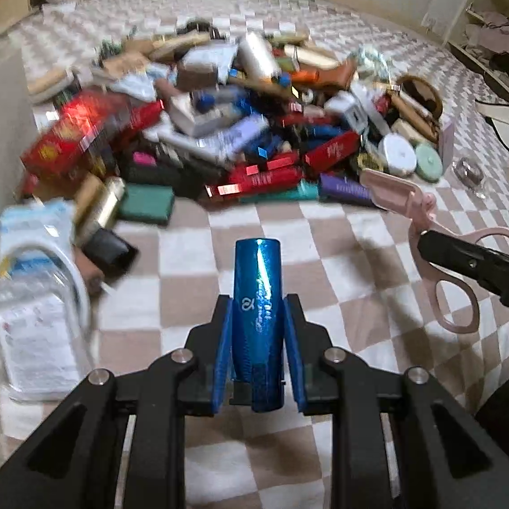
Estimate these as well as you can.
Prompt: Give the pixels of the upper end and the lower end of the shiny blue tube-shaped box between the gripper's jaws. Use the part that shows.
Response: 258,238 and 255,412

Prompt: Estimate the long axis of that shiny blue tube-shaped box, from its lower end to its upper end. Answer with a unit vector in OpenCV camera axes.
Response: (0.02, -0.91, 0.42)

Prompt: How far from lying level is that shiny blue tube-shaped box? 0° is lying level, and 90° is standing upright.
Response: 2 degrees.

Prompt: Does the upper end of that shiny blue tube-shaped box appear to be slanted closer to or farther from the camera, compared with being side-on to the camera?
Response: Farther from the camera.

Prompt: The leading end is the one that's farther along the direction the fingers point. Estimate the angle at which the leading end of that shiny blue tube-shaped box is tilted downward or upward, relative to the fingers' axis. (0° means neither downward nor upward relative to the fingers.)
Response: 45 degrees upward.

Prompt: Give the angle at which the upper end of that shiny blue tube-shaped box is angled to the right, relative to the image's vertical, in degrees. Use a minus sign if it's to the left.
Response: 1

